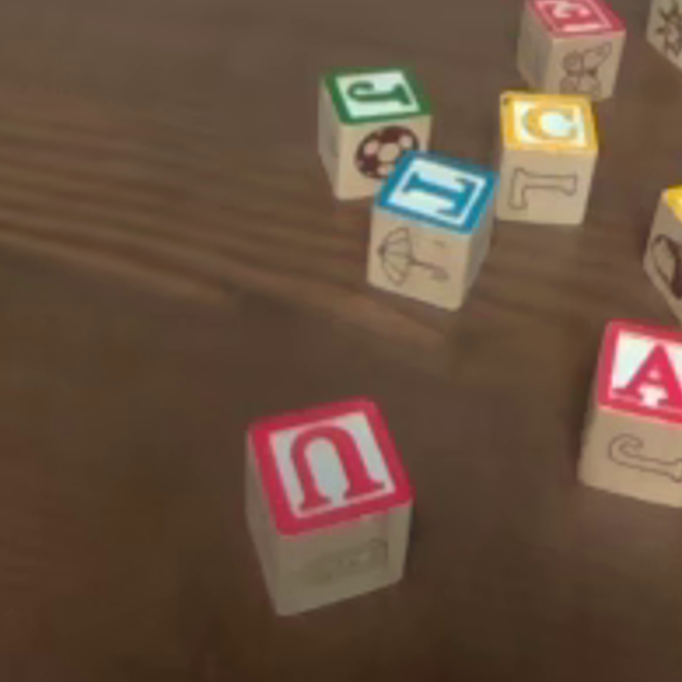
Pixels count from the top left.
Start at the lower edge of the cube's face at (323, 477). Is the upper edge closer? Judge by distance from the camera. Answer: no
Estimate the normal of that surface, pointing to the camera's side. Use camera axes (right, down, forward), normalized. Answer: x=0.04, y=-0.67, z=-0.74
